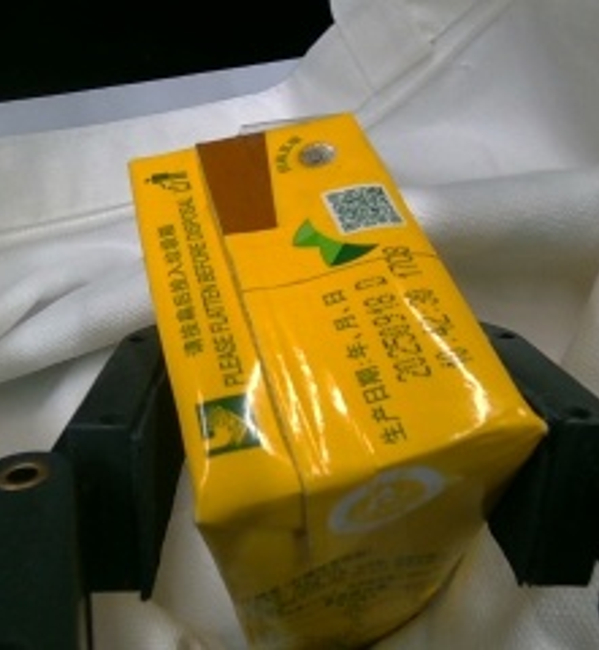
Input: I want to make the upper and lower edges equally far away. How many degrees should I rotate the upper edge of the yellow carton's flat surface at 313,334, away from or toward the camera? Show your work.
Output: Normal (right, down, forward): (0.02, -0.50, -0.86)
Result: Turn it toward the camera by 29°
